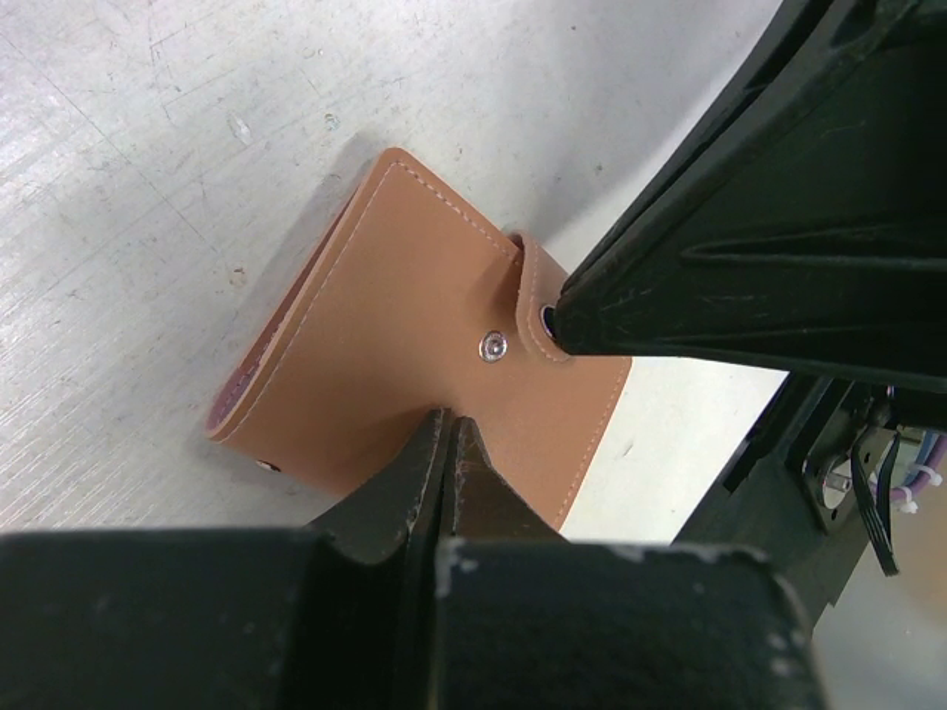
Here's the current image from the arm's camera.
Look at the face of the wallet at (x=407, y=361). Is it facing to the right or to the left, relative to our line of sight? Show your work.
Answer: Normal (right, down, forward): (0.53, 0.15, -0.83)
Result: To the right
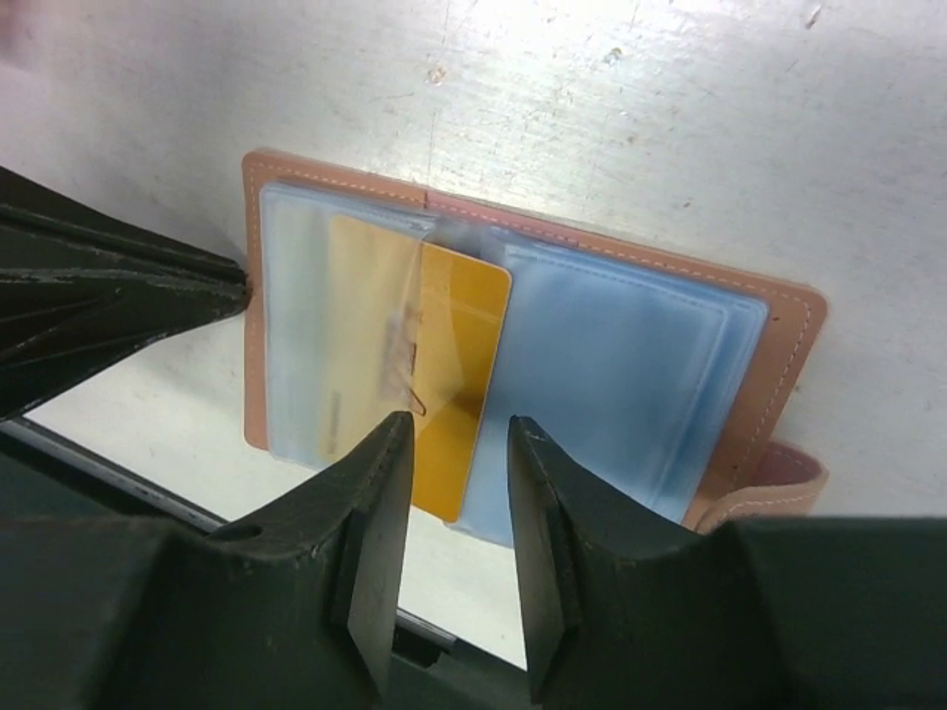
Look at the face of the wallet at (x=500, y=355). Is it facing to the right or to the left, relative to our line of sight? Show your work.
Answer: Normal (right, down, forward): (-0.32, 0.38, -0.87)
Result: To the left
